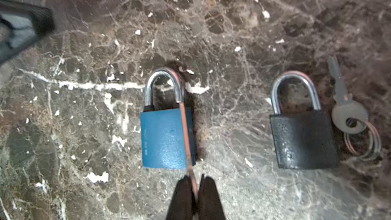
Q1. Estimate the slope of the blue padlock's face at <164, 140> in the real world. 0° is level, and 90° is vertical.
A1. 1 degree.

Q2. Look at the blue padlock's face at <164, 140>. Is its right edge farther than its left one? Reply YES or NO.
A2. NO

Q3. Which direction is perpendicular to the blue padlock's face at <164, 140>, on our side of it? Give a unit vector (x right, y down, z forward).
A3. x=-0.50, y=0.06, z=-0.86

